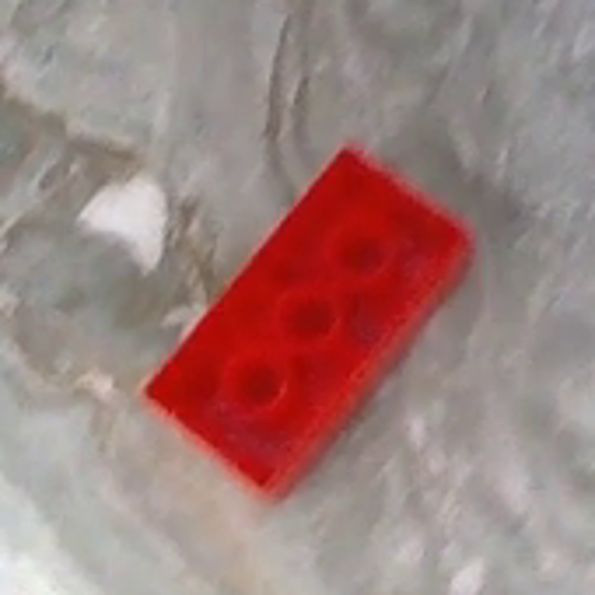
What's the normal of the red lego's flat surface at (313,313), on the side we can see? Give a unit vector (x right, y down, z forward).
x=-0.14, y=-0.21, z=-0.97
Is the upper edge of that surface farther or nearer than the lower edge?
farther
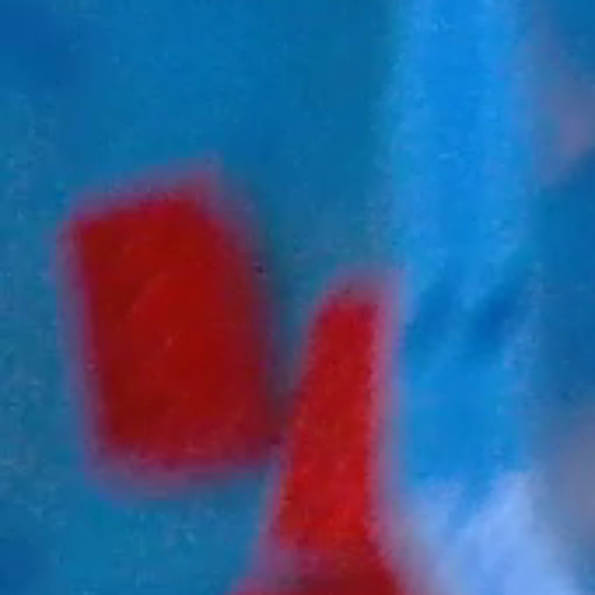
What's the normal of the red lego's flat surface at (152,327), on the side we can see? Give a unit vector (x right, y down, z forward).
x=-0.38, y=-0.36, z=-0.85
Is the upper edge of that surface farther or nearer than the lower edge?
farther
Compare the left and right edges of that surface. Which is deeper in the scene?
left
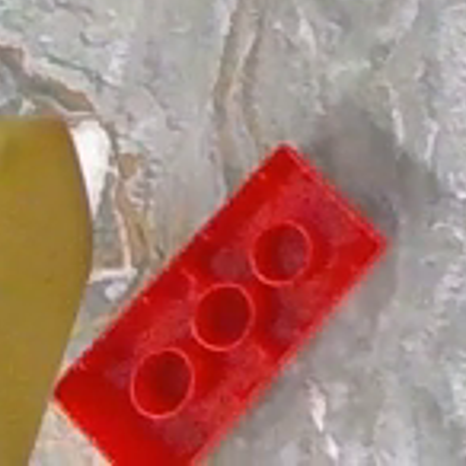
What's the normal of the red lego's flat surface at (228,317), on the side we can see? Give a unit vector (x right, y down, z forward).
x=-0.18, y=0.01, z=-0.98
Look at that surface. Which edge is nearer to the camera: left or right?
right
